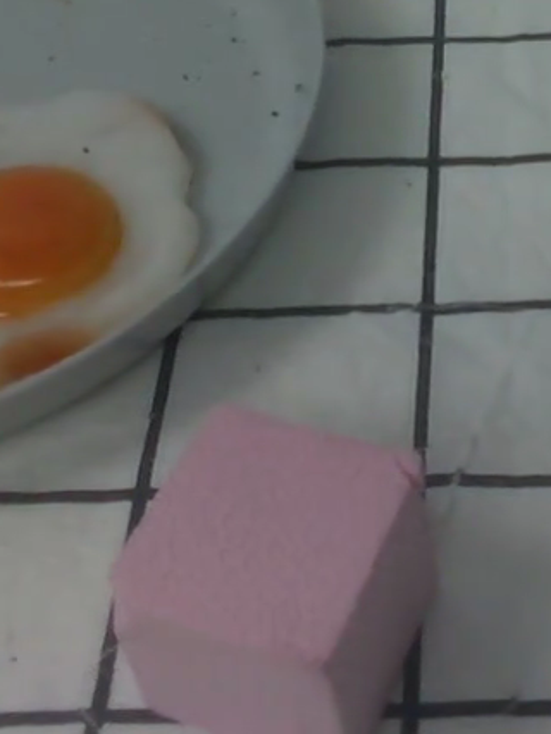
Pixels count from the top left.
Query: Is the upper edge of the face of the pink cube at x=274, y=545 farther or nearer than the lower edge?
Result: Farther
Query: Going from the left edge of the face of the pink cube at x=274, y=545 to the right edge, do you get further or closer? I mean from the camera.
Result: Closer
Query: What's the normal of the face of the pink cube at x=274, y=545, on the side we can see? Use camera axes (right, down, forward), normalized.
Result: [-0.14, -0.58, -0.81]
